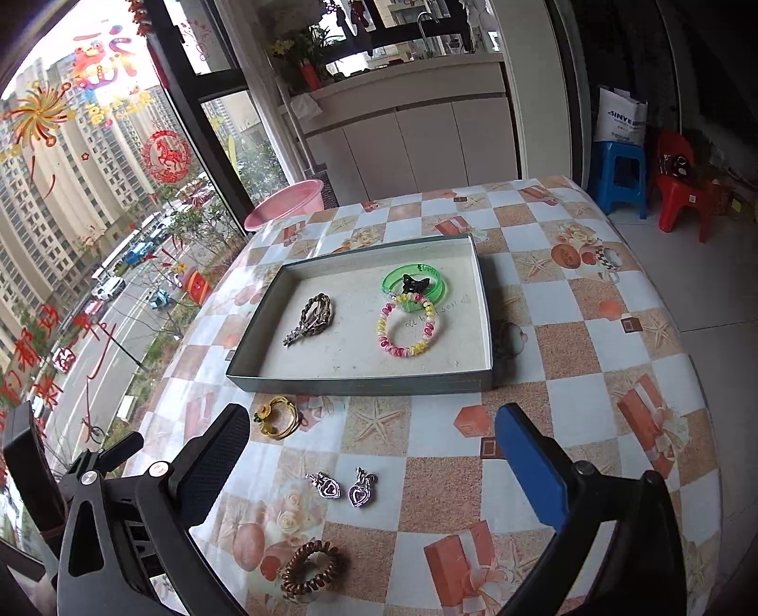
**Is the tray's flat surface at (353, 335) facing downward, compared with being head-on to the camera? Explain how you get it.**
Normal (right, down, forward): x=-0.28, y=-0.69, z=-0.67
Result: no

